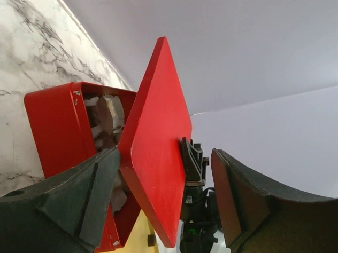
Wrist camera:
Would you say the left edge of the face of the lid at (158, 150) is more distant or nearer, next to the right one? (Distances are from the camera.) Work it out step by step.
Normal (right, down, forward): [0.96, -0.08, -0.26]
Result: Nearer.
